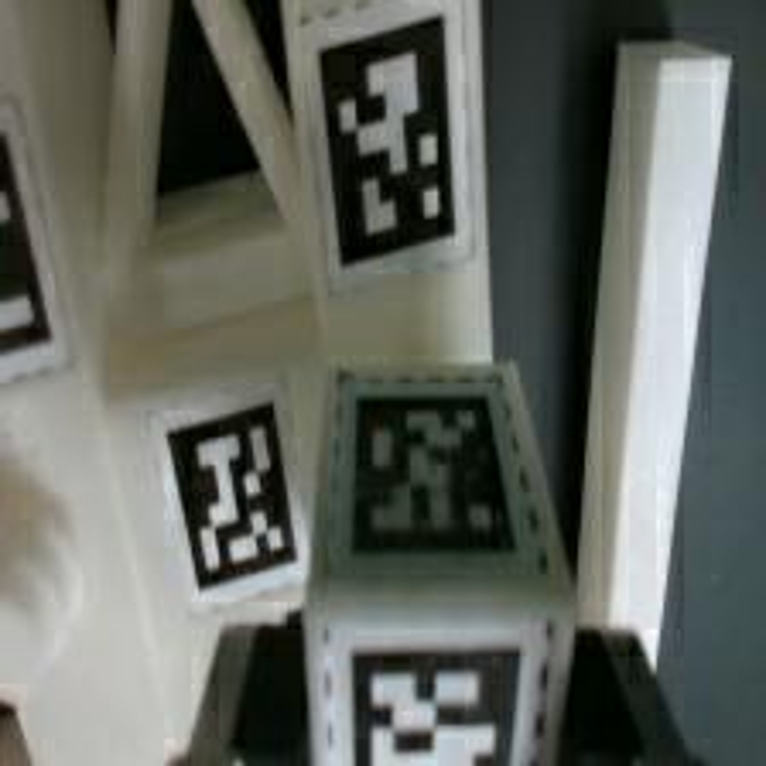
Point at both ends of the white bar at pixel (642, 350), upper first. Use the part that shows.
(673, 42) and (613, 641)

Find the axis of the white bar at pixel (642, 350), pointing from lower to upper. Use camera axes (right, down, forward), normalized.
(-0.03, -0.91, -0.41)

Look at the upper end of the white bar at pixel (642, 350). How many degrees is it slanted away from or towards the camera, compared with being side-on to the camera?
23° towards

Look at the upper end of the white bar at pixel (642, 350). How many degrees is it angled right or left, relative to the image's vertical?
6° right

